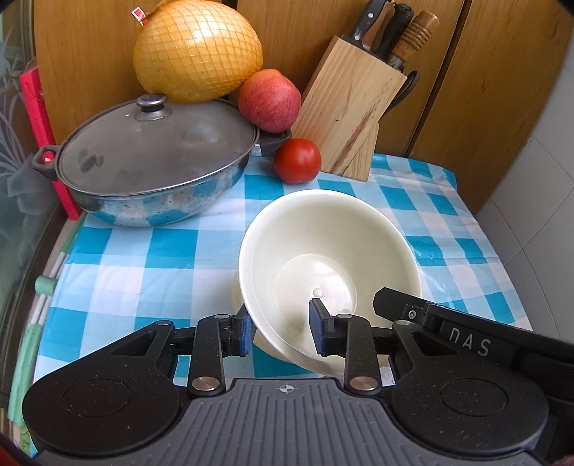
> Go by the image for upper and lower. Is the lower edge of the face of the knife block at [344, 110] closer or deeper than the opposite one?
Deeper.
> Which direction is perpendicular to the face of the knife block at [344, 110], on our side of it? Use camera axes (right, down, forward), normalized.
x=-0.09, y=0.72, z=-0.69
